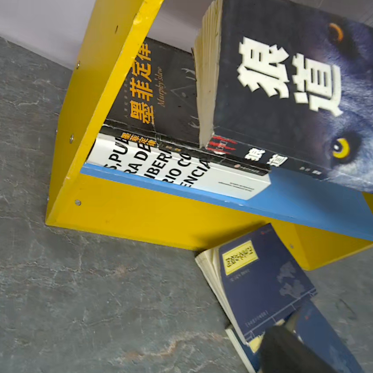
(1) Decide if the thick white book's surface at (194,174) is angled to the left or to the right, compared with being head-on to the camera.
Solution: Right
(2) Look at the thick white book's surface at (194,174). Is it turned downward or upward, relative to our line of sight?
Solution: Down
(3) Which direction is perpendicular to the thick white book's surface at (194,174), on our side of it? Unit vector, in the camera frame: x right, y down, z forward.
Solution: x=0.17, y=0.83, z=-0.53
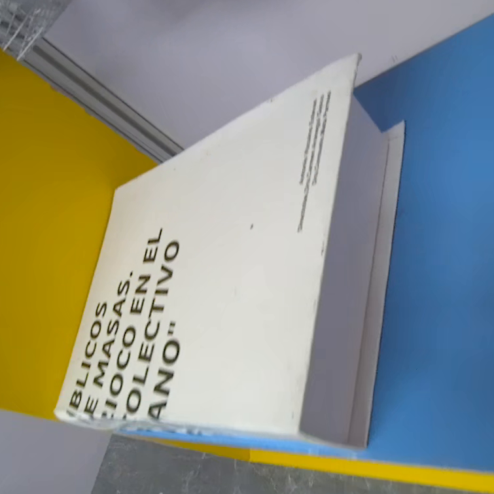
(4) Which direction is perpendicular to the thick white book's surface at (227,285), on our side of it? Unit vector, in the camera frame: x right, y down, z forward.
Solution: x=-0.73, y=-0.43, z=-0.53
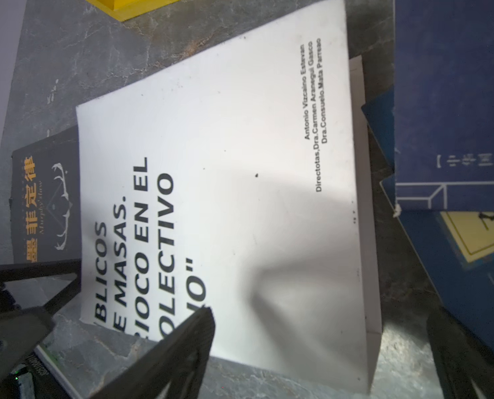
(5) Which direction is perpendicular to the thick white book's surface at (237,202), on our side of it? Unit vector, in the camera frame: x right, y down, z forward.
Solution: x=-0.65, y=0.00, z=-0.76
